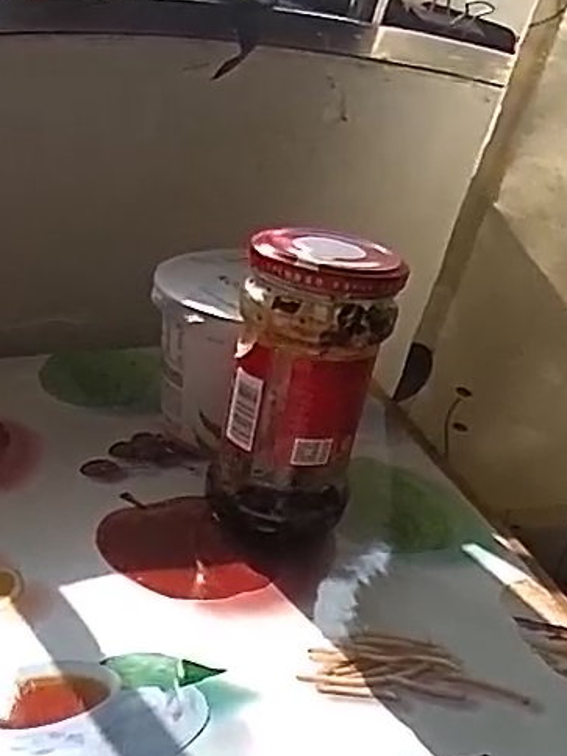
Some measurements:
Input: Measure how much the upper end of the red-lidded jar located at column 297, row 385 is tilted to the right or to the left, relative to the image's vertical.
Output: To the right by 10 deg.
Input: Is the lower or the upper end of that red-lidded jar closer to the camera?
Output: The upper end.
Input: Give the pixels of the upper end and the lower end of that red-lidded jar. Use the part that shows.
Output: column 328, row 229 and column 271, row 542
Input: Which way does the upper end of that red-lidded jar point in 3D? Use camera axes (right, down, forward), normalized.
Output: (0.14, -0.91, -0.40)
